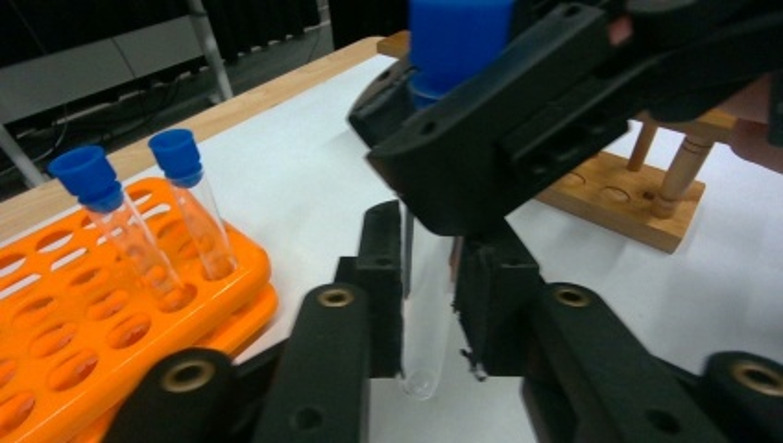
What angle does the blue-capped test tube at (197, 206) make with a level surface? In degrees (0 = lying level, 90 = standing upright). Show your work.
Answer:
Ends: upper (167, 130); lower (225, 276)
Axis, lower to upper (right, down, forward): x=0.00, y=-0.76, z=-0.65
Up: x=-0.05, y=-0.73, z=-0.68
Result: 86 deg.
